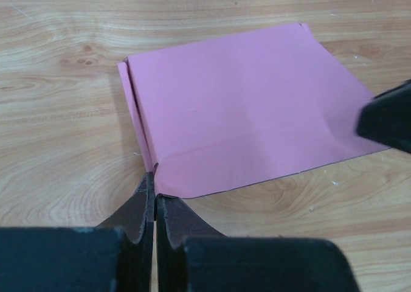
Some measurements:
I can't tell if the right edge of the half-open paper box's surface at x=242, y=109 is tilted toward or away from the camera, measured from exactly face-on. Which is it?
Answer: Away from the camera.
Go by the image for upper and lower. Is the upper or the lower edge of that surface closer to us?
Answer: The lower edge.
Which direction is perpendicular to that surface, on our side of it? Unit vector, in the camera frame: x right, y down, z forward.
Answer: (0.13, -0.49, -0.86)
